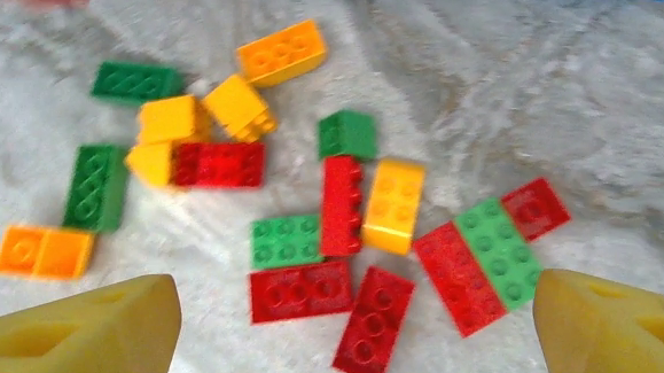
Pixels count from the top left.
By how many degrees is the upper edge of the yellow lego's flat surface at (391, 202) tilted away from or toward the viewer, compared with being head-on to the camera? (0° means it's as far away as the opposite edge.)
away by 10 deg

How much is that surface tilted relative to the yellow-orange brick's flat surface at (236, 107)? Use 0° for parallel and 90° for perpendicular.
3 deg

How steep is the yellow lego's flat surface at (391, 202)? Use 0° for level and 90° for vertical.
3 deg

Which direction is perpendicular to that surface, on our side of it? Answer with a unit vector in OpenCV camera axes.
(-0.14, -0.22, -0.97)

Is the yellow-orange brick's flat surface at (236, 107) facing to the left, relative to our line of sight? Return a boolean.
true

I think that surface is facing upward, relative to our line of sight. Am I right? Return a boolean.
true

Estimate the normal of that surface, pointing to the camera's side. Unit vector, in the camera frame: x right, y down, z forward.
(-0.15, -0.17, -0.97)

